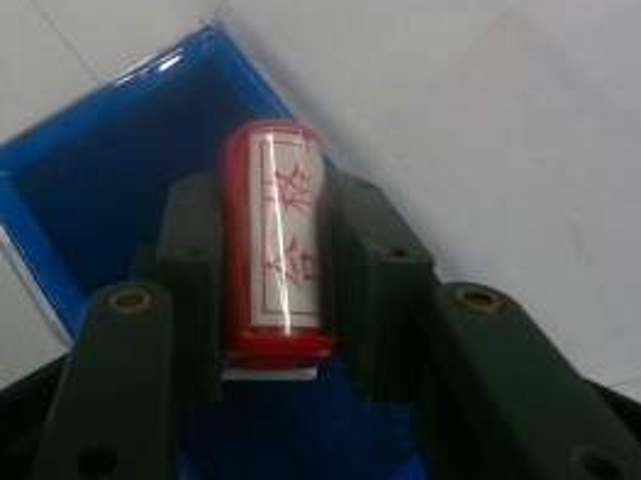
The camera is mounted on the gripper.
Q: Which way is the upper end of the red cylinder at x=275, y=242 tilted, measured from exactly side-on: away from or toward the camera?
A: away
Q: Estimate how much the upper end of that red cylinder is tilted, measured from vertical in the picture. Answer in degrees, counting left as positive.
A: -1
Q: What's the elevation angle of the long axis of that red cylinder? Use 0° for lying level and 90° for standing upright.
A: 2°
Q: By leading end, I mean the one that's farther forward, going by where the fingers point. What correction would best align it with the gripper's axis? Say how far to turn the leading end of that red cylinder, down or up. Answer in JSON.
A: {"turn": "down", "degrees": 51}
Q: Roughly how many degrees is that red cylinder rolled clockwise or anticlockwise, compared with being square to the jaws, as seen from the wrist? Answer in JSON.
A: {"direction": "clockwise", "degrees": 3}
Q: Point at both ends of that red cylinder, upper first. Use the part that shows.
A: x=276, y=120 and x=274, y=370
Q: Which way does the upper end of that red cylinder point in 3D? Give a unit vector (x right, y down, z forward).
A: x=-0.01, y=-0.96, z=0.27
